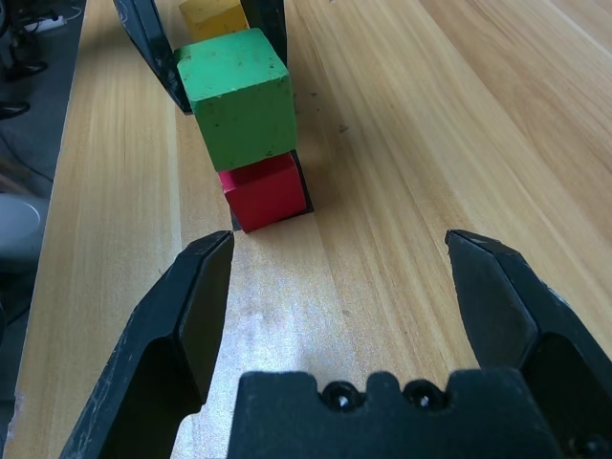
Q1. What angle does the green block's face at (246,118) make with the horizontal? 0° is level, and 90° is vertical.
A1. 85 degrees.

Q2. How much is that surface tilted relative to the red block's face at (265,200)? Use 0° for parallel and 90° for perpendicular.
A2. 2 degrees.

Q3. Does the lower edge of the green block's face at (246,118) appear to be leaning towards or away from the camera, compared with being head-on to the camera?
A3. Away.

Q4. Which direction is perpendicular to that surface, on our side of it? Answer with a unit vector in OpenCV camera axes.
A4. (0.31, 0.73, -0.61)

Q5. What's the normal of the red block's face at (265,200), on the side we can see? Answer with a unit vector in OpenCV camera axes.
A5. (0.34, 0.73, -0.60)

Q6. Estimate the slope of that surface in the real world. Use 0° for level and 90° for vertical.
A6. 85 degrees.

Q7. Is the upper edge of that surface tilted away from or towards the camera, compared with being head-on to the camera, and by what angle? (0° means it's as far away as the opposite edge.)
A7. 45 degrees towards.

